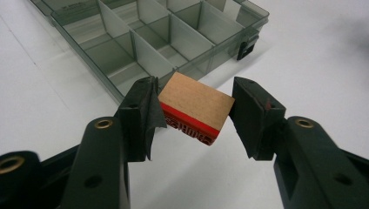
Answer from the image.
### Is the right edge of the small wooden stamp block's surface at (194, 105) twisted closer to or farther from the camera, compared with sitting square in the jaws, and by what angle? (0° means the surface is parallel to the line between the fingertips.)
4 degrees farther

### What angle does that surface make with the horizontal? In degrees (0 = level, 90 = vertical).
6 degrees

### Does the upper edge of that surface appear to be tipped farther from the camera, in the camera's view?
Yes

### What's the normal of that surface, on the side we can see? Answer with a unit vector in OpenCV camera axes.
[0.06, -0.45, -0.89]

